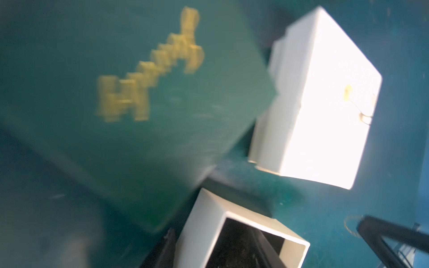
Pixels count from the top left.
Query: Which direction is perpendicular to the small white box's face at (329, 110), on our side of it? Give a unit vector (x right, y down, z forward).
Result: x=0.42, y=0.09, z=-0.90
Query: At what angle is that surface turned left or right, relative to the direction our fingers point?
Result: right by 25 deg
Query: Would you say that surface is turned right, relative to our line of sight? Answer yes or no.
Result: yes
